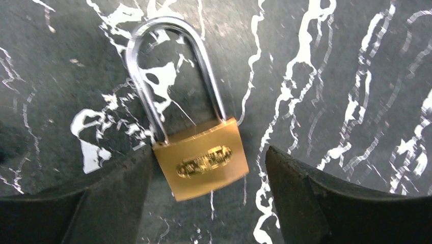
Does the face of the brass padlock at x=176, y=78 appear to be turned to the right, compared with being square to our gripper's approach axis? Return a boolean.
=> true
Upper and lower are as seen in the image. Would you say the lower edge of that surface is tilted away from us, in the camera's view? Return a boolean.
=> true
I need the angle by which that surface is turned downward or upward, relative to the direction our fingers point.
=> 29° up
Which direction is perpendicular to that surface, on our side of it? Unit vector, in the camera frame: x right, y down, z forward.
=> x=0.26, y=0.34, z=-0.90
